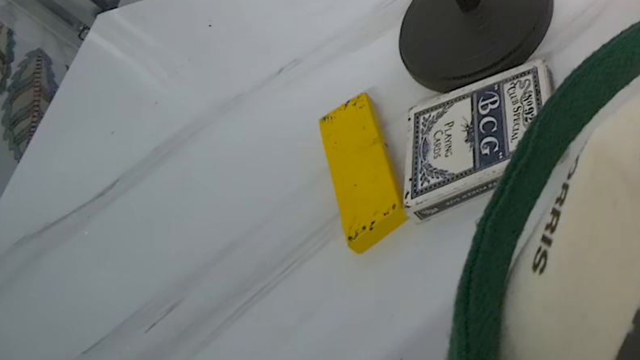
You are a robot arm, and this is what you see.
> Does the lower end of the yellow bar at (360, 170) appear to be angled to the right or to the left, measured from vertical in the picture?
right
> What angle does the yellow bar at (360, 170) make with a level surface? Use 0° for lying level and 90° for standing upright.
0°
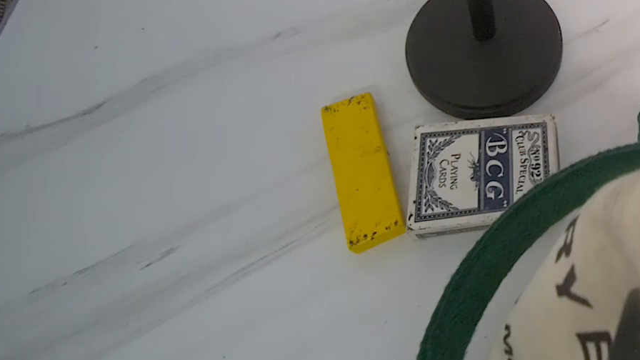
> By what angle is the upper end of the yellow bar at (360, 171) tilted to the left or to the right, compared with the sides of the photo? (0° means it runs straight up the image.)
left by 11°
